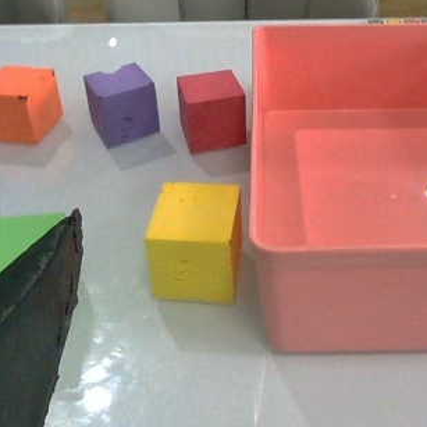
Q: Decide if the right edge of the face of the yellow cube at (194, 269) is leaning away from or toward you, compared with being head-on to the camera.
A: toward
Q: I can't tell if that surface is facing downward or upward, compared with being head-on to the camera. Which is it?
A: down
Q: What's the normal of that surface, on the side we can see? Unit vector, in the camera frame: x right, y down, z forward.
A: [-0.16, 0.67, -0.72]
